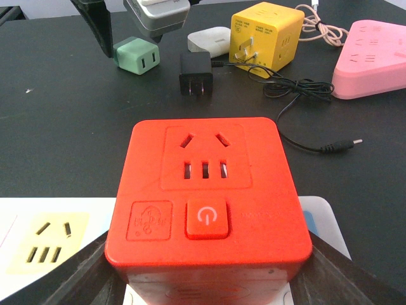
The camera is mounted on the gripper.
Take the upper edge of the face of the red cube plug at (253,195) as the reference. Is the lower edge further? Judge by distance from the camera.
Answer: No
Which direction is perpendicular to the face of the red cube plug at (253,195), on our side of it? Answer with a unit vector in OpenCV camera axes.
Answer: [-0.02, -0.67, -0.75]
